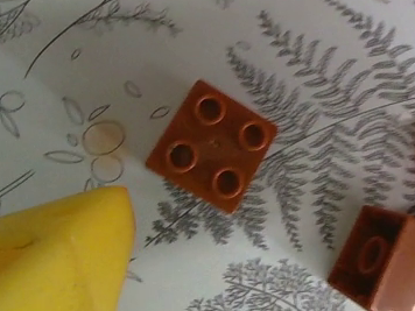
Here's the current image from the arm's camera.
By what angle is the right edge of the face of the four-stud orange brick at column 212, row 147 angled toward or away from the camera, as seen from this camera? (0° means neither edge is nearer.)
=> 9 degrees away
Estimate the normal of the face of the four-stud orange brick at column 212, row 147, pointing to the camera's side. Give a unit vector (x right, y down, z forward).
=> (0.15, 0.00, -0.99)
